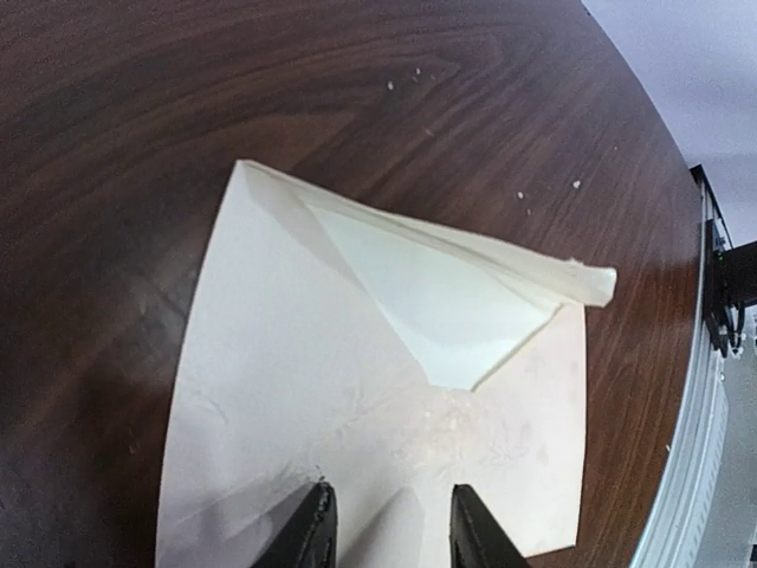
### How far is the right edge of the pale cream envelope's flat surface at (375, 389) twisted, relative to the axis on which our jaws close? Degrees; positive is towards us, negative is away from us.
-31

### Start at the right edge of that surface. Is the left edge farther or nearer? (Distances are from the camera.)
Nearer

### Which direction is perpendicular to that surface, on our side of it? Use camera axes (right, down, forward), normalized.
(0.48, -0.24, -0.84)

